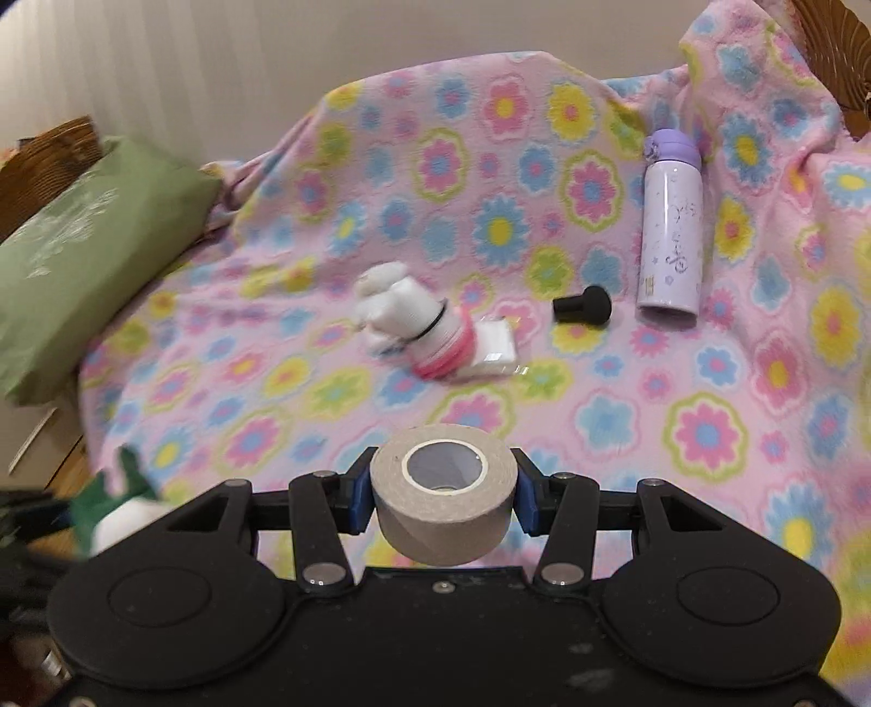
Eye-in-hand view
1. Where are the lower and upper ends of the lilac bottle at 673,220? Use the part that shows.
667,311 and 671,129
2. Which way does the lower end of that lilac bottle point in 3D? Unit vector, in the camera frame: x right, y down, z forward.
(-0.16, 0.99, 0.02)
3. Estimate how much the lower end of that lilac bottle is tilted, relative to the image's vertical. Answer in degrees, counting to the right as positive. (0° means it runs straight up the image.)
-1
